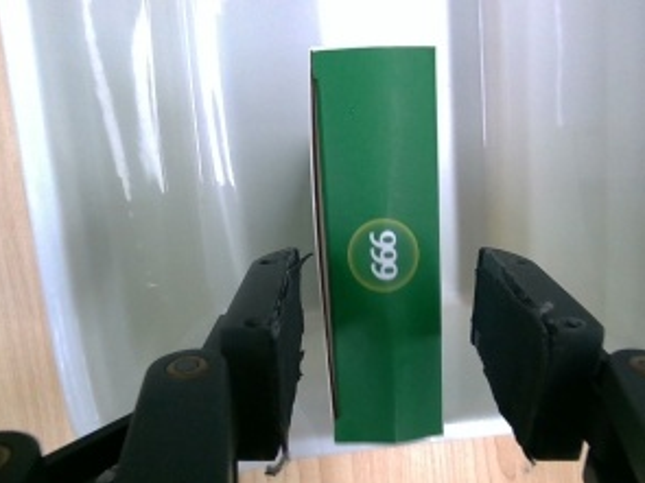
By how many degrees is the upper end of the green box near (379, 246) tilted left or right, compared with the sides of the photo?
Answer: 3° left.
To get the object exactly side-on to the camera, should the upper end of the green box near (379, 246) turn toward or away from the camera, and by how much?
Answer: Turn it 6° away from the camera.
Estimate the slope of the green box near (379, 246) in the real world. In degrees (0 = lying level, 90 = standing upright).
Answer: 3°.
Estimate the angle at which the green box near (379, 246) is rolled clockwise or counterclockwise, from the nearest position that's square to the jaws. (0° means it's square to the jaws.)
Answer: 4° counterclockwise.
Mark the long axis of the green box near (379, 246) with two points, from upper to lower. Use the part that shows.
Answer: (368, 47) and (390, 440)
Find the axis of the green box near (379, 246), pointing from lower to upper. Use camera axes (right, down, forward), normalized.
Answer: (-0.07, -1.00, -0.07)
